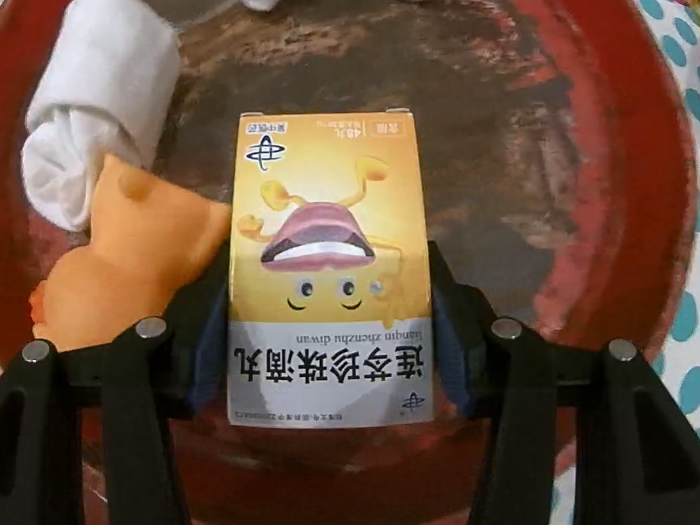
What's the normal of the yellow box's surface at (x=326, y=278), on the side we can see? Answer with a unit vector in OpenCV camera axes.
x=0.04, y=-0.13, z=-0.99
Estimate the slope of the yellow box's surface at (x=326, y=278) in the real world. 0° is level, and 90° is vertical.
1°.
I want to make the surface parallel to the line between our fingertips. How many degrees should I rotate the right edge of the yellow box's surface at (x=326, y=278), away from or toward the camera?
Turn it away from the camera by 1°.
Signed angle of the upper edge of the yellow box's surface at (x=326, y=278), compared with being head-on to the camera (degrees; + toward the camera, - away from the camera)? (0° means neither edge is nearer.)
-5
